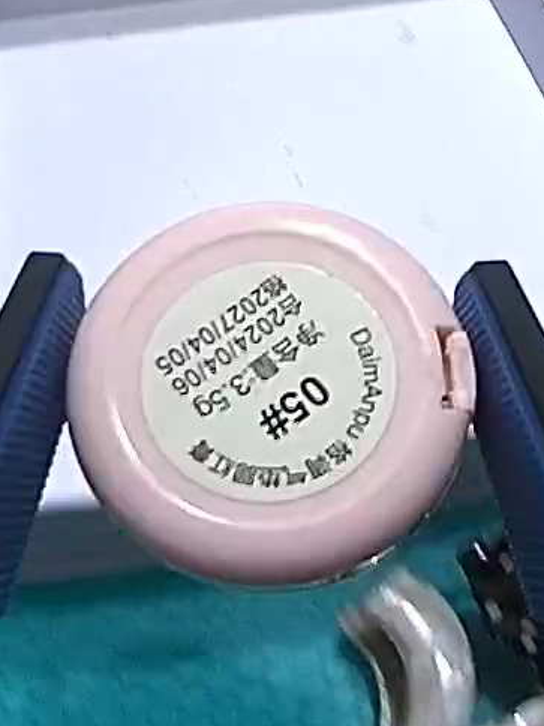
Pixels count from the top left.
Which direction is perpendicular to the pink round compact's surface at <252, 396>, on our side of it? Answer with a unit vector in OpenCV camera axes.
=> [-0.02, -0.30, -0.95]
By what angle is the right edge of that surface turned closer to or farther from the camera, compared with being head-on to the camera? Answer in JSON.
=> {"direction": "closer", "degrees": 2}
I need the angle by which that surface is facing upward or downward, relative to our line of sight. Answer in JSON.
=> {"direction": "up", "degrees": 15}
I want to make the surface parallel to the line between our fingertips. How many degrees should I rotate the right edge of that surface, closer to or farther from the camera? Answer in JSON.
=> {"turn": "farther", "degrees": 3}
